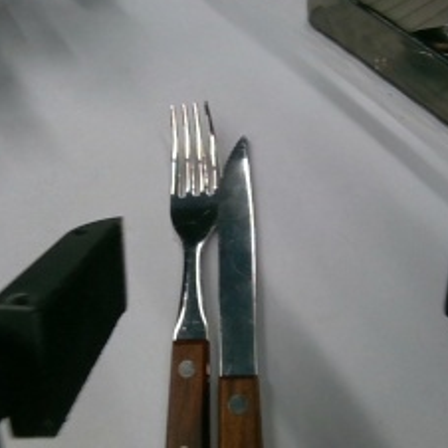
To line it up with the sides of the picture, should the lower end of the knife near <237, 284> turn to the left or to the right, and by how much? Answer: turn it 1 degree left
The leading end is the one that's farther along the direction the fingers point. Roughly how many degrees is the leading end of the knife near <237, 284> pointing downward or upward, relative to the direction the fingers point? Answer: 39 degrees up
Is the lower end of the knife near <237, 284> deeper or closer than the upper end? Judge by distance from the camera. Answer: closer
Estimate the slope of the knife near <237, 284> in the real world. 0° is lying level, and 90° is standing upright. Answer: 3 degrees
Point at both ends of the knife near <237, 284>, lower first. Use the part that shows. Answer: <239, 447> and <235, 137>
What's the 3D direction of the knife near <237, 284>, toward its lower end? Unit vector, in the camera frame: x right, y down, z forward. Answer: (-0.01, 0.85, -0.53)
